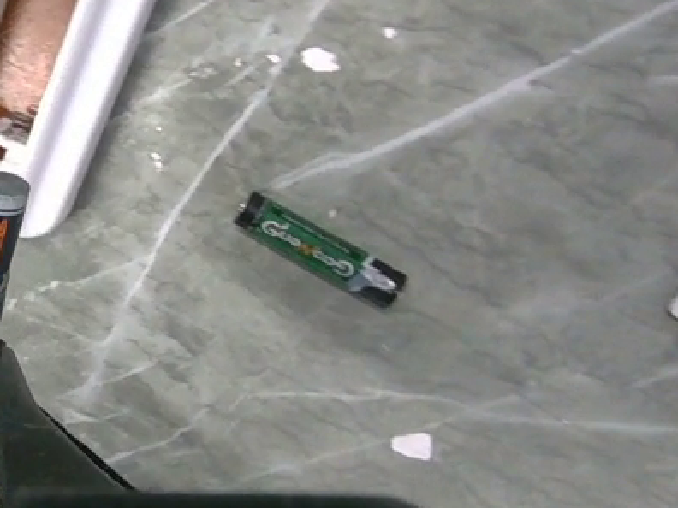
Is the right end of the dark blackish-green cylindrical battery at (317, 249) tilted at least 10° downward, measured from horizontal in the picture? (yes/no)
Yes
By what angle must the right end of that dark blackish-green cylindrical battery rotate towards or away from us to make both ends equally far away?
Turn it towards us by 8°
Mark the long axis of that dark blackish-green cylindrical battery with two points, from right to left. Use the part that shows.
(398, 295) and (241, 207)
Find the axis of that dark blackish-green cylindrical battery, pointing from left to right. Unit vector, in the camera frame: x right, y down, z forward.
[0.84, 0.52, 0.16]
